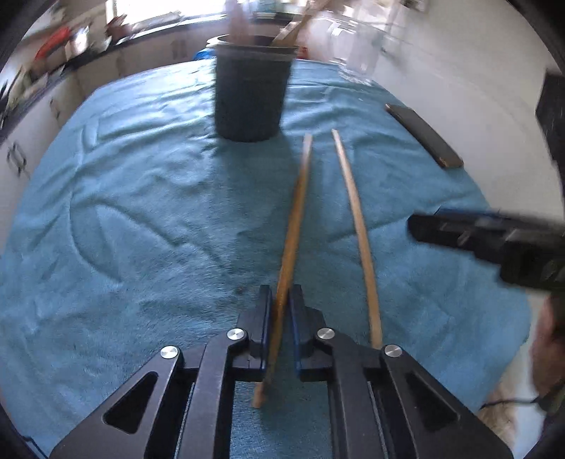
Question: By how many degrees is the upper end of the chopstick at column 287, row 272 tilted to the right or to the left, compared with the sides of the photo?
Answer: to the right by 10°

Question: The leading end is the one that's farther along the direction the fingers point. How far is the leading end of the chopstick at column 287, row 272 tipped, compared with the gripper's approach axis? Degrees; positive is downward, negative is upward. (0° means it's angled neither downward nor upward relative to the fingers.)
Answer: -43

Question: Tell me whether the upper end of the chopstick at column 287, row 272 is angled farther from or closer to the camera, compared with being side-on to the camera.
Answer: farther from the camera

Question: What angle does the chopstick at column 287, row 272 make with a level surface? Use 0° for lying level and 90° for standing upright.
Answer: 1°

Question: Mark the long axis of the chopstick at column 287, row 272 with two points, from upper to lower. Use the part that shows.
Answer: column 308, row 133 and column 262, row 408

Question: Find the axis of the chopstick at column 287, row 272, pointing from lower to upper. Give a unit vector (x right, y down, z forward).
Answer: x=0.16, y=-0.82, z=0.55

